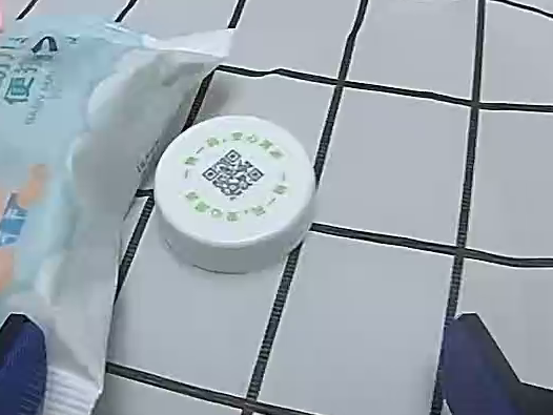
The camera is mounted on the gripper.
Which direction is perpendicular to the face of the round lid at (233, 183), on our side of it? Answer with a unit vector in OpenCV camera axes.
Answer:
(-0.04, -0.50, -0.87)
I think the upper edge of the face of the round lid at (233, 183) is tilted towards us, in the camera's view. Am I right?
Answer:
no
